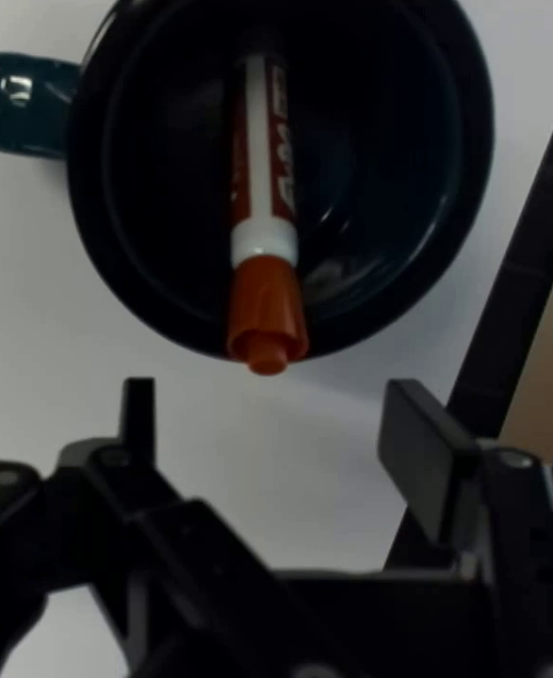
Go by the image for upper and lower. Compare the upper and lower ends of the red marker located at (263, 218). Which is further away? The upper end
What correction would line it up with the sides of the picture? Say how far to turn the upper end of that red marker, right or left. Turn it 1° right
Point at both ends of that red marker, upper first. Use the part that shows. (259, 50) and (267, 374)
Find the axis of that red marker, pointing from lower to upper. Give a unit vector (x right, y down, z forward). (-0.03, -0.86, 0.51)
